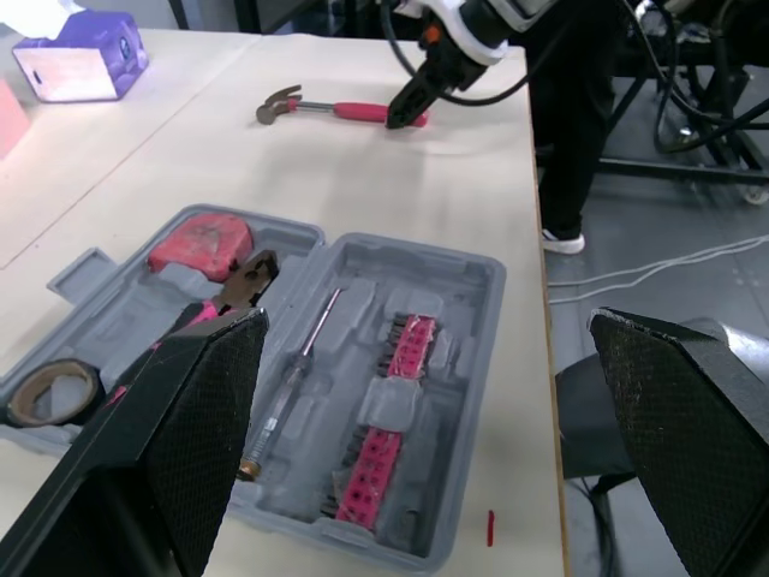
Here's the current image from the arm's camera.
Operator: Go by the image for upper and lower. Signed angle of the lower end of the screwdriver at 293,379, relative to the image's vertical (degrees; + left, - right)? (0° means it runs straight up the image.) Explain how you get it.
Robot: Ends: lower 245,481; upper 337,287
Result: 25
